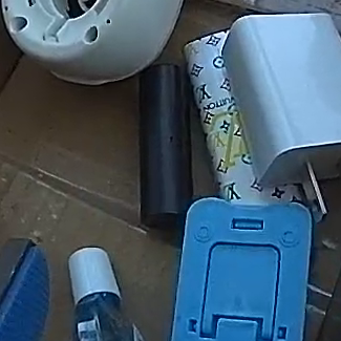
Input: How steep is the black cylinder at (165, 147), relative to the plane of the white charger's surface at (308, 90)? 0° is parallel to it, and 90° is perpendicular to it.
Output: 6°
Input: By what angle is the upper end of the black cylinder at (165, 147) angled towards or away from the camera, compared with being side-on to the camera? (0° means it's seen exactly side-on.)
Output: away from the camera by 25°
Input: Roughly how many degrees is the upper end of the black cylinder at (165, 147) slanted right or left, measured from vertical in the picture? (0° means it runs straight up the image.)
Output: left by 1°
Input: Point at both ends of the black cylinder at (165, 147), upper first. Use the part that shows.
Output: (163, 62) and (167, 232)
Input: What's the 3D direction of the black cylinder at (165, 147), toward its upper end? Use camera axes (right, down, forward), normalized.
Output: (-0.02, -0.93, 0.38)
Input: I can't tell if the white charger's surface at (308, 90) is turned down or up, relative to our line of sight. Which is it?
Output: up
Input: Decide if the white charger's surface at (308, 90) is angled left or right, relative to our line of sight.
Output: right
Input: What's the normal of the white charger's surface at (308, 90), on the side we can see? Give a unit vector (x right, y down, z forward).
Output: (0.19, -0.47, -0.86)
